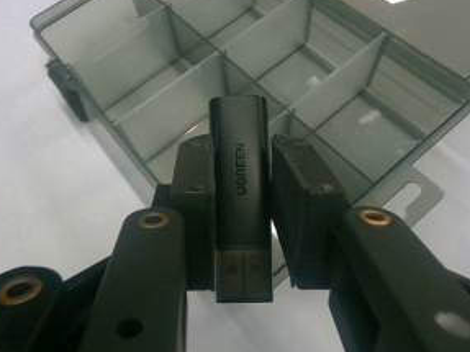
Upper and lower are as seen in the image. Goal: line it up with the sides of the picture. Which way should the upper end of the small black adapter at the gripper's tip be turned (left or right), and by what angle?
Turn it right by 2 degrees.
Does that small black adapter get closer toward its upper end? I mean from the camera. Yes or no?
No.
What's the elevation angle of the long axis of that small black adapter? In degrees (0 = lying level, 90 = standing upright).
5 degrees.
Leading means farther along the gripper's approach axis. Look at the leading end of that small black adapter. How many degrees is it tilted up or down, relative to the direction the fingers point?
Up by 53 degrees.
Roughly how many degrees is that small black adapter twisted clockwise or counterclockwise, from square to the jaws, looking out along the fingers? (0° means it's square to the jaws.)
Counterclockwise by 1 degree.
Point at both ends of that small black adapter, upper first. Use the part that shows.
x=238, y=96 and x=245, y=302
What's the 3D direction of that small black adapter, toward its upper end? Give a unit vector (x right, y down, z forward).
[-0.03, -0.95, 0.32]
